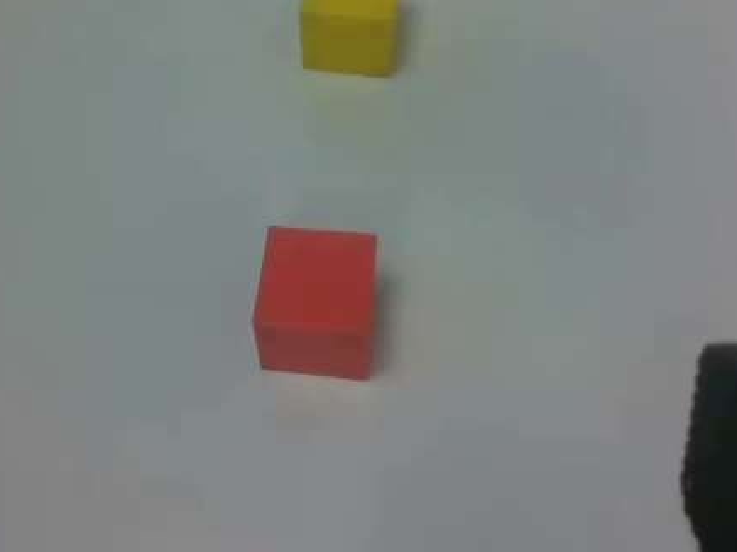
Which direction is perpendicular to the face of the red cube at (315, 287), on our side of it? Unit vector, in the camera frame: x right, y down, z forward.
[0.02, -0.46, -0.89]
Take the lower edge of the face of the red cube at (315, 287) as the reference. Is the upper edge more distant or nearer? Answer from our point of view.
More distant.
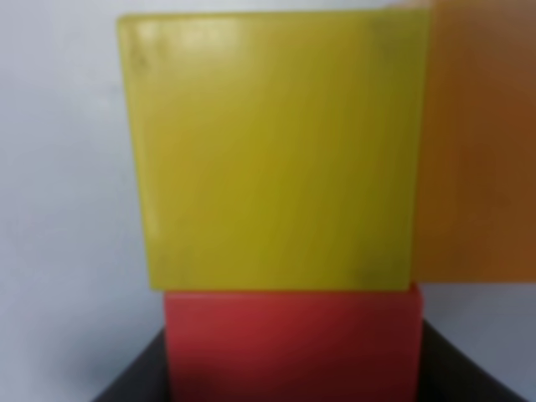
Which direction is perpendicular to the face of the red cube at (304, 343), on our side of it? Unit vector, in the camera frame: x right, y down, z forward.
[-0.05, 0.28, -0.96]
